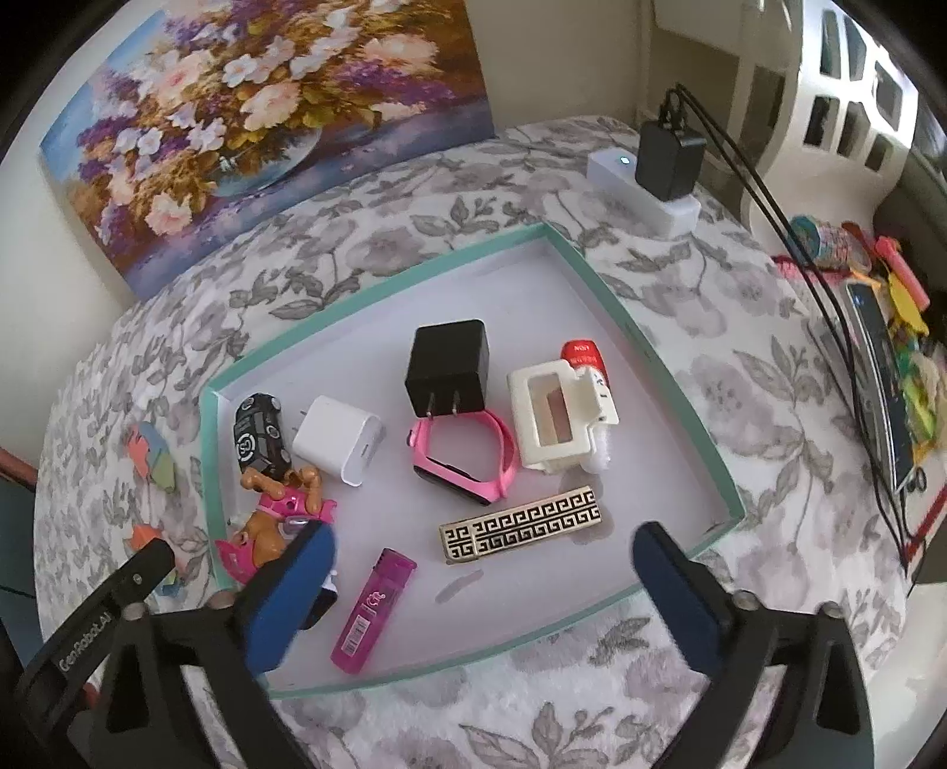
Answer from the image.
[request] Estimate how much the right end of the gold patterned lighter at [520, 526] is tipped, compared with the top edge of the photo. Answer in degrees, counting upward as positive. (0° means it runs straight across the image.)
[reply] 17
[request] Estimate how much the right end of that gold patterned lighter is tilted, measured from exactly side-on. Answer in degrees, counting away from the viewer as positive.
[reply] 1
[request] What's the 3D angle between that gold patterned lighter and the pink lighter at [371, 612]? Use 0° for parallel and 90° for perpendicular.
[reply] 48 degrees
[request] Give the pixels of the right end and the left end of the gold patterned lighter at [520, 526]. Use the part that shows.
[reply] [596, 502] and [443, 547]
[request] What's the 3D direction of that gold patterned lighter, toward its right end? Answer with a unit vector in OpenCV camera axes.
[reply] (0.96, -0.28, 0.00)
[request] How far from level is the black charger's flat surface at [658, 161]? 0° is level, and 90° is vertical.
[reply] 88 degrees
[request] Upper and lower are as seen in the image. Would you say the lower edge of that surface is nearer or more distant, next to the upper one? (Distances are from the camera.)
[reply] more distant
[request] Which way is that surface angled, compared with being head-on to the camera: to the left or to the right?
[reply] left
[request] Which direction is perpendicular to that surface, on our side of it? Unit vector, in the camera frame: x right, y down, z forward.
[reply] (-0.85, 0.52, -0.08)
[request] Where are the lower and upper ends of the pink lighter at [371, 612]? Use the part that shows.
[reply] [341, 669] and [401, 554]
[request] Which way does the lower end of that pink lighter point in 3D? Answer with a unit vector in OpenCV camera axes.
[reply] (-0.45, 0.83, -0.33)
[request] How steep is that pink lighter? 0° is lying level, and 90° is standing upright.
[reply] 1 degree
